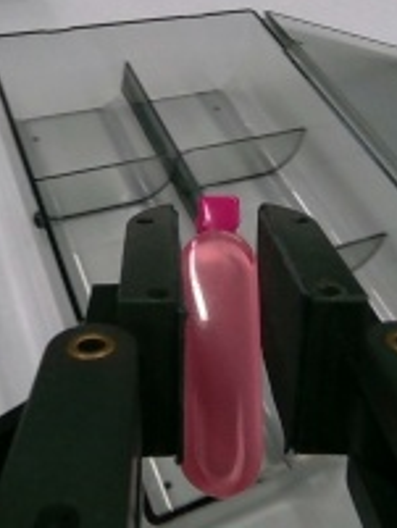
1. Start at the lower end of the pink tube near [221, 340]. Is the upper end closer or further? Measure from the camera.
further
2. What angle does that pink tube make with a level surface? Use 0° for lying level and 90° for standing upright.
13 degrees
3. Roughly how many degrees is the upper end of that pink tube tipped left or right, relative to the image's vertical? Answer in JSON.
{"direction": "left", "degrees": 2}
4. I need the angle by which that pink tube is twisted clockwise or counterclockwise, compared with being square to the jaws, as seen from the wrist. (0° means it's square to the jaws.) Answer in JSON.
{"direction": "none", "degrees": 0}
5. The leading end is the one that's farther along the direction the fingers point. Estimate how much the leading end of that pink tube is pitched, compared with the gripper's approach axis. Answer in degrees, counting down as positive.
-46
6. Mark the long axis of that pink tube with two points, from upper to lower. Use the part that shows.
[216, 197] and [226, 497]
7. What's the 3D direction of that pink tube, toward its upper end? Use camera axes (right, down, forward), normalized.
[-0.01, -0.93, 0.36]
